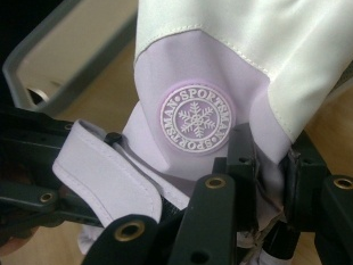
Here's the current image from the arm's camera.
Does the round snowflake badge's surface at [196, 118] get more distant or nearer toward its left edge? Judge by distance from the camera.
More distant
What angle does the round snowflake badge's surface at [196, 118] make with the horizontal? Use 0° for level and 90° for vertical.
52 degrees
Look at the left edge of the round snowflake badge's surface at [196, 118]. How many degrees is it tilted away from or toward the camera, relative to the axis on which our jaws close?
Toward the camera by 1 degree
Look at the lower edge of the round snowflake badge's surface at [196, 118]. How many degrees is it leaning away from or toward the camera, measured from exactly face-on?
Away from the camera by 15 degrees
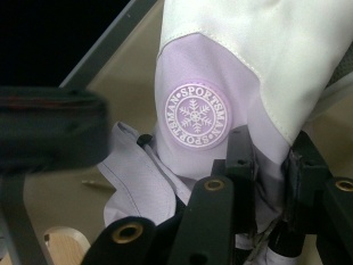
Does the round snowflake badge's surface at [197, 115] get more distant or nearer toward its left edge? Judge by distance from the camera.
More distant
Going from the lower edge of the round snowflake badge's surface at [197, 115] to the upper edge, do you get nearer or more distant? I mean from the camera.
Nearer
